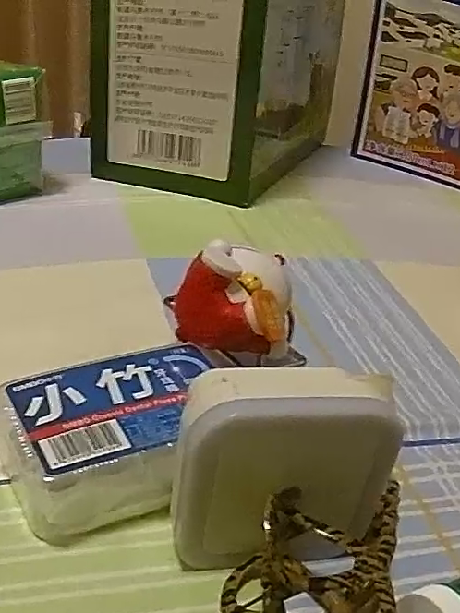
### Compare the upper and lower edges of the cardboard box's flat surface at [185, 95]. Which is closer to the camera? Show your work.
Normal (right, down, forward): x=-0.33, y=0.40, z=-0.85
Result: the upper edge

